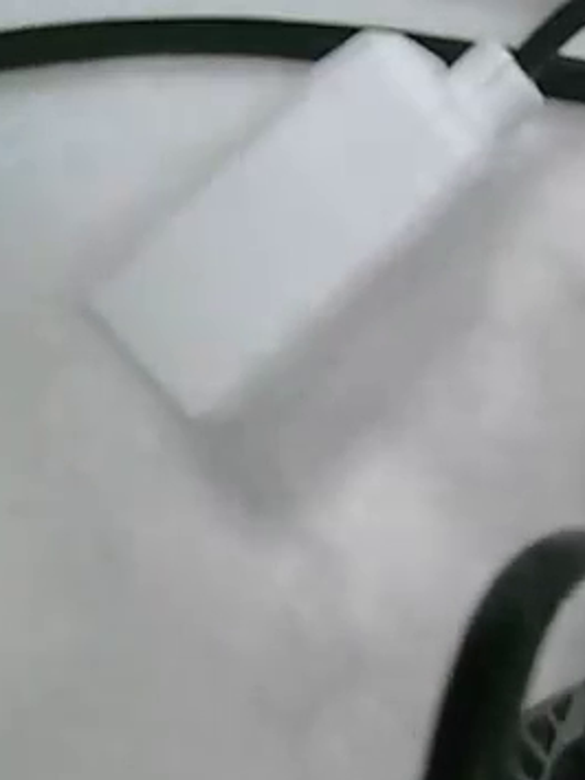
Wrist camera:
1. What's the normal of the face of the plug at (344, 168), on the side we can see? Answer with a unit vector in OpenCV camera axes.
x=-0.26, y=0.21, z=-0.94
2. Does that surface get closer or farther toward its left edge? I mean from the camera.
Farther
